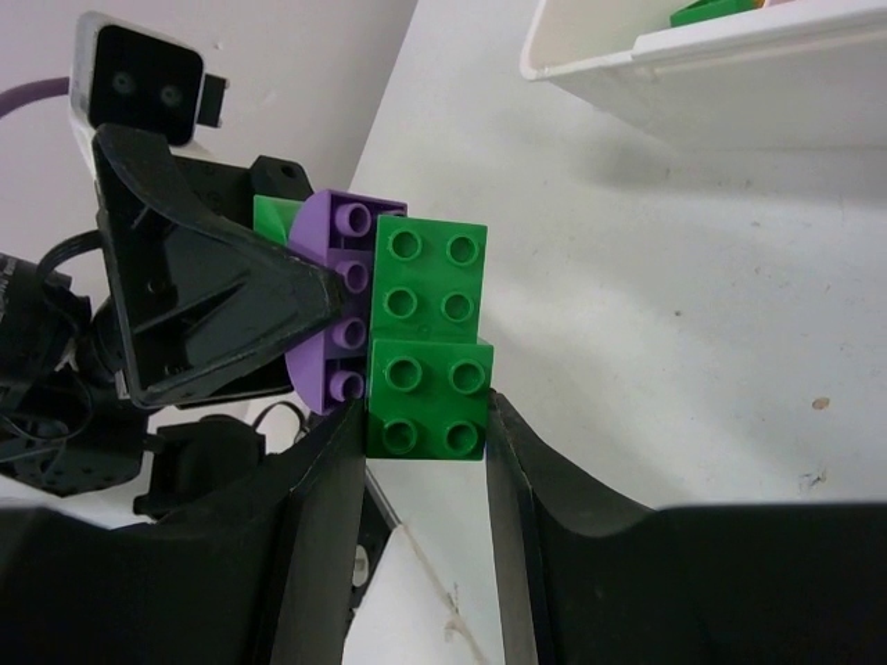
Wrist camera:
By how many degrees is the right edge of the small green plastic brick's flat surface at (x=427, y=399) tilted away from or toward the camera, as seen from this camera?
5 deg away
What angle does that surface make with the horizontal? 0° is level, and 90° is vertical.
64 deg
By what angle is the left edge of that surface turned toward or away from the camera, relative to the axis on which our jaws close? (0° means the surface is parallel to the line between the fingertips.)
7 deg toward
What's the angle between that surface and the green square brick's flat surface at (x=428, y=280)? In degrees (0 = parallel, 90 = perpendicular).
5 deg
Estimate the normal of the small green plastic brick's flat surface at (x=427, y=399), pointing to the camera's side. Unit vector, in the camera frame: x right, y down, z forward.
x=0.11, y=0.03, z=-0.99
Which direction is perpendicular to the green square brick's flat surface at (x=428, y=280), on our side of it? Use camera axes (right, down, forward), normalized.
x=0.19, y=-0.01, z=-0.98
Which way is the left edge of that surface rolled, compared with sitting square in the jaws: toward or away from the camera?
toward
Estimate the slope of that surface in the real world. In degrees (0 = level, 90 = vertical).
67 deg
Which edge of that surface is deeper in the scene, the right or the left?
right
